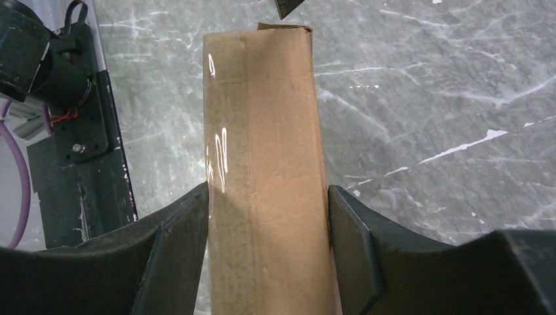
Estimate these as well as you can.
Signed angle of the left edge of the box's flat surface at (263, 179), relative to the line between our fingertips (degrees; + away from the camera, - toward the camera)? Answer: -2
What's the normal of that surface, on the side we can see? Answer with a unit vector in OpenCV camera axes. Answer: [0.02, -0.19, -0.98]
